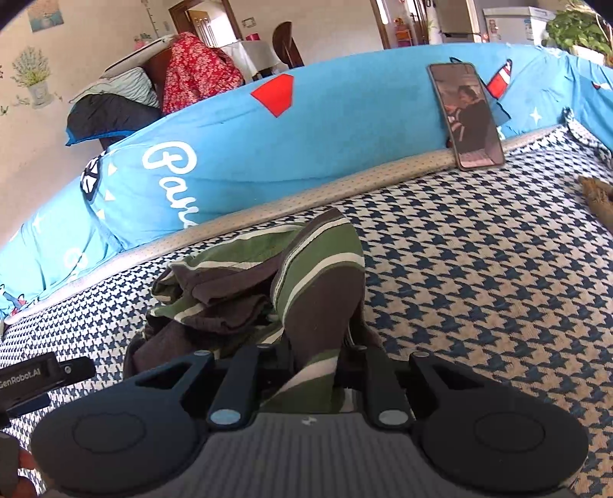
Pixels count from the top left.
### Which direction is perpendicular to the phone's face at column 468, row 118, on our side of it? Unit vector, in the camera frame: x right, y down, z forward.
(-0.20, 0.13, -0.97)

